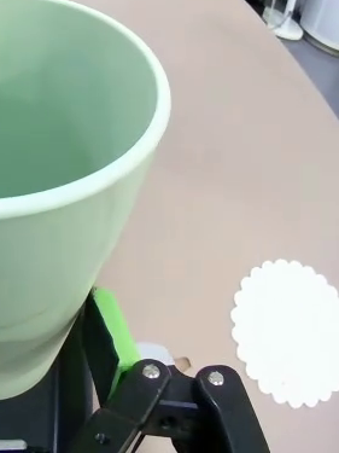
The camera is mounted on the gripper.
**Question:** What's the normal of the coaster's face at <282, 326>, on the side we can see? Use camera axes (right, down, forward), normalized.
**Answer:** (0.29, -0.59, -0.75)

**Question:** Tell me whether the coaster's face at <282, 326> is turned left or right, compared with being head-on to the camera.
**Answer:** Right.

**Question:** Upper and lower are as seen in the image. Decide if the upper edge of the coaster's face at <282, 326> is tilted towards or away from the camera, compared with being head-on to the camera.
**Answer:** Away from the camera.

